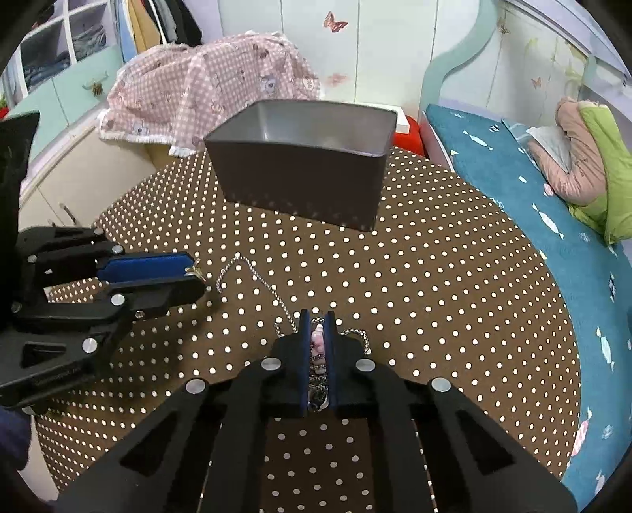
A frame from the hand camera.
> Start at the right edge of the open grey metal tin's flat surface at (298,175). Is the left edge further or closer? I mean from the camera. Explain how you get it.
Normal (right, down, forward): (-0.34, 0.77, -0.53)
Result: further
